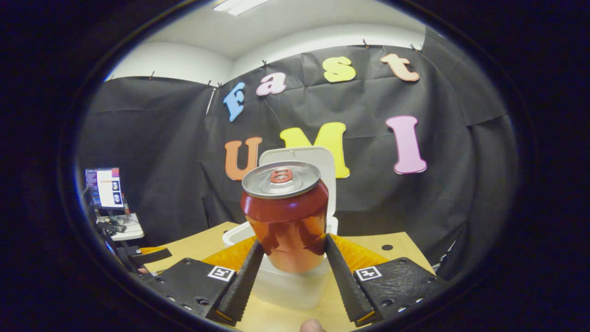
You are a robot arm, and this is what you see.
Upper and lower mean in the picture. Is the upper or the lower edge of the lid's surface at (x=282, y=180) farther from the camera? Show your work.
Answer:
Normal (right, down, forward): (-0.10, -0.86, -0.50)
Result: upper
